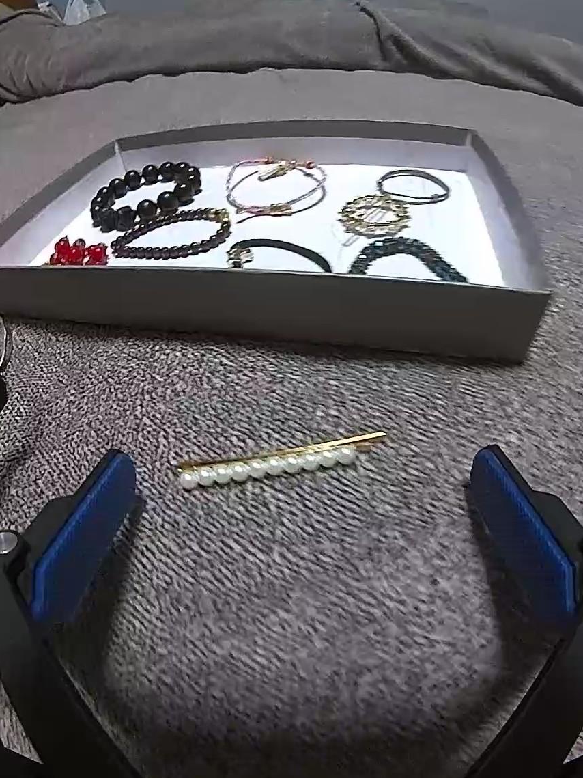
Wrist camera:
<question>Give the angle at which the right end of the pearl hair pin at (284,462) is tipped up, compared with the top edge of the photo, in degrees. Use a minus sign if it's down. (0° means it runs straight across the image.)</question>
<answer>10</answer>
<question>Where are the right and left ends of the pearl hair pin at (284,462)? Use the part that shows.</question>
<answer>(388,440) and (179,478)</answer>
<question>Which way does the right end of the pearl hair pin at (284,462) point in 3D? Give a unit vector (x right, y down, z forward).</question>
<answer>[0.98, -0.18, 0.04]</answer>
